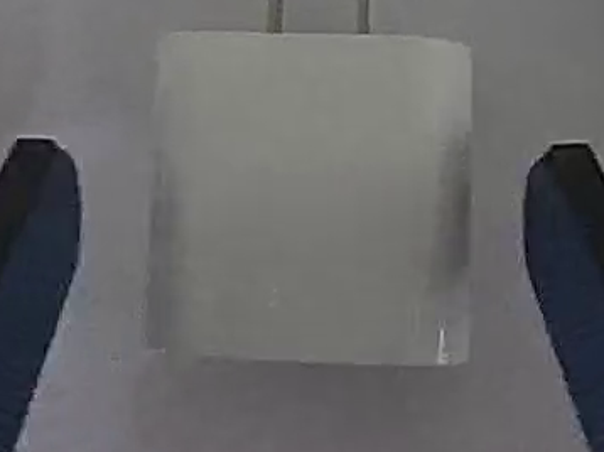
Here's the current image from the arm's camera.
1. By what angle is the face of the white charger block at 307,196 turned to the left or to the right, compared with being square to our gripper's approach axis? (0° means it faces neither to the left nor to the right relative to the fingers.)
7 deg left
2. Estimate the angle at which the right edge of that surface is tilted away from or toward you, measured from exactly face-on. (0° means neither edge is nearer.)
4 deg toward
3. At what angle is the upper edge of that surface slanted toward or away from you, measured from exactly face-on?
5 deg away
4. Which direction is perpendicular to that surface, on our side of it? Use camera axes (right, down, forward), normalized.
[-0.08, -0.06, -1.00]
